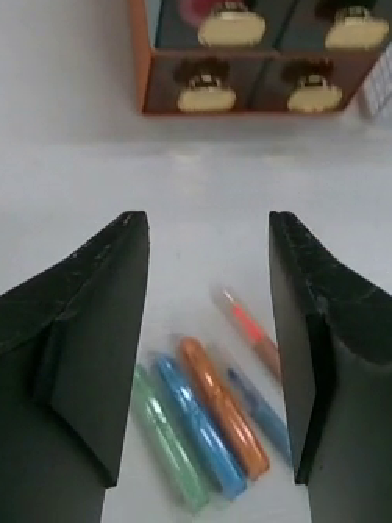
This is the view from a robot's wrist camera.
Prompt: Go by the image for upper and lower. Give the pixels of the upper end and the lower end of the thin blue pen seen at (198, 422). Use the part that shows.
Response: (159, 354) and (239, 495)

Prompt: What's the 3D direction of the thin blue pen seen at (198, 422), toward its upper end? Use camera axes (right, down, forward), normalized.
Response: [-0.51, -0.78, 0.37]

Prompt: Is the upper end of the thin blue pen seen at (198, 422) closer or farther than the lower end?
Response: Farther

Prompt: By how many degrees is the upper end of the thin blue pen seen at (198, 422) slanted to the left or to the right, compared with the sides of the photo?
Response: 29° left

